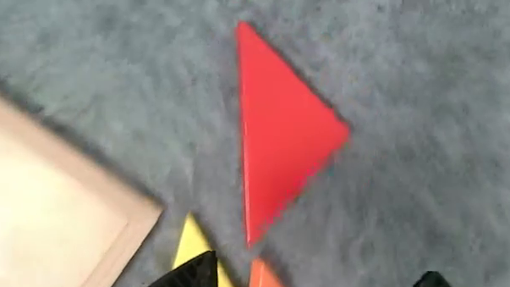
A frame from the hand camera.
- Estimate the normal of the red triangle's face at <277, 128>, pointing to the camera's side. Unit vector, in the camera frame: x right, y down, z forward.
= (0.13, -0.04, -0.99)
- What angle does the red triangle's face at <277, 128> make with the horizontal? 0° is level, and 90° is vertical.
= 3 deg
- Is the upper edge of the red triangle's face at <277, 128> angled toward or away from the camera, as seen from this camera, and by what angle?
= Away from the camera by 5 deg
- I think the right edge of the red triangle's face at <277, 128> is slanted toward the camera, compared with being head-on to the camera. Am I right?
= No
